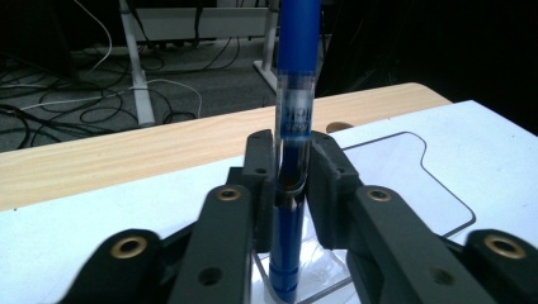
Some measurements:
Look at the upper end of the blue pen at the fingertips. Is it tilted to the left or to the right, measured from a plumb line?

left

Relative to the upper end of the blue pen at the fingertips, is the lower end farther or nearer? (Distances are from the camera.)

farther

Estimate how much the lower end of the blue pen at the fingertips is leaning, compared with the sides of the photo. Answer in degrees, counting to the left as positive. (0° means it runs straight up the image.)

3

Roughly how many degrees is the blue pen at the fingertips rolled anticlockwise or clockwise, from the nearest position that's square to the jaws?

1° clockwise

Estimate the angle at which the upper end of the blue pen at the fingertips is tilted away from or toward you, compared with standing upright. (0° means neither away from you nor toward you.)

25° away

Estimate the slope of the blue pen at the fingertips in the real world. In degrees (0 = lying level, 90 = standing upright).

63°

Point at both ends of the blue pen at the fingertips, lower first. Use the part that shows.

(284, 301) and (299, 0)

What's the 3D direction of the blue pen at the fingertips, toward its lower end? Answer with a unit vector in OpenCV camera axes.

[-0.03, 0.96, 0.28]

